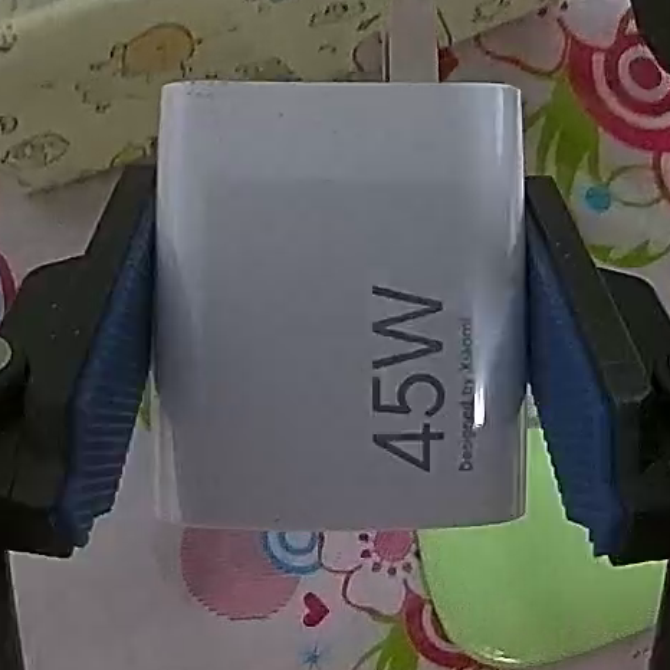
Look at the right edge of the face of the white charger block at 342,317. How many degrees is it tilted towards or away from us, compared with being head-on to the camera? 0 degrees
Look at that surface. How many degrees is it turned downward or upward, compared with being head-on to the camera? 5 degrees downward
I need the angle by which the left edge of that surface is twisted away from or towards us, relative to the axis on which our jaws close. 2 degrees away from us
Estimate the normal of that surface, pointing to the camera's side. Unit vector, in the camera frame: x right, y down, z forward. [-0.01, 0.11, -0.99]
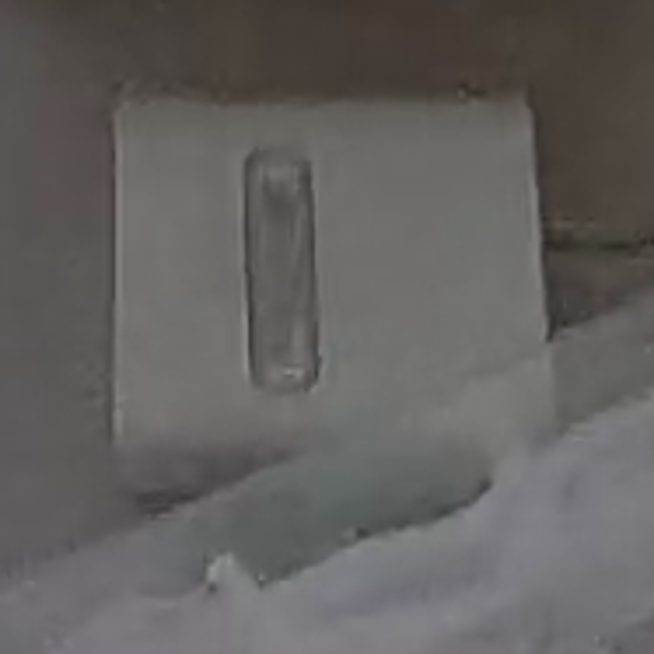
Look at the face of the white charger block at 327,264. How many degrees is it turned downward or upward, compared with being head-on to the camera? 17 degrees upward
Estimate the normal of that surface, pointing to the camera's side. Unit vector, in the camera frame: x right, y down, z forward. [0.08, -0.26, -0.96]
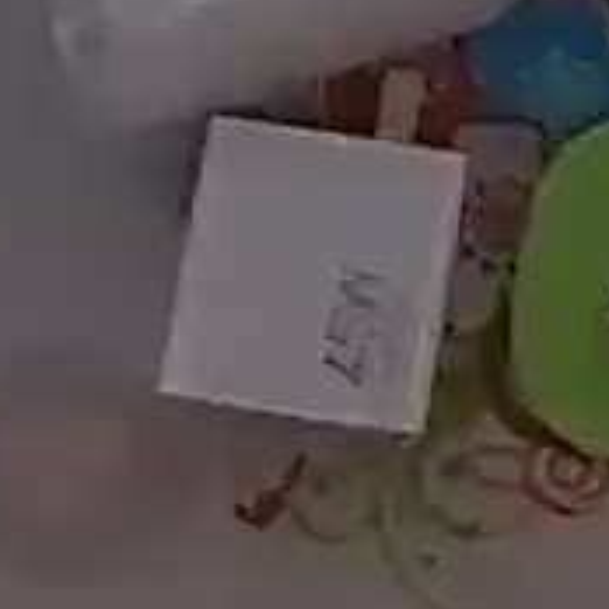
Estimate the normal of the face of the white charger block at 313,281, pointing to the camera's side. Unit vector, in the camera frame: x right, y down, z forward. [0.06, -0.09, -0.99]
